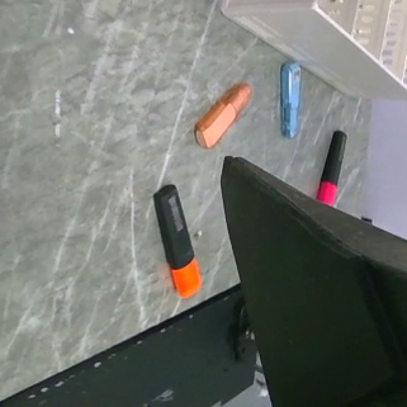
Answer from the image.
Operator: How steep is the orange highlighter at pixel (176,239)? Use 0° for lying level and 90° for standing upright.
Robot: 3°
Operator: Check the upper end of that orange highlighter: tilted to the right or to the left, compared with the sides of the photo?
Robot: Left
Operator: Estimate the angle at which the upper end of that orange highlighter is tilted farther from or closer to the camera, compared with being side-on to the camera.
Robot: Closer by 35°
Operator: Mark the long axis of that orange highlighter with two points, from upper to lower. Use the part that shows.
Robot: (162,186) and (191,296)
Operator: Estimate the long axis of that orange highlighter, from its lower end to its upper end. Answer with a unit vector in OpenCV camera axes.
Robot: (-0.18, -0.84, -0.52)
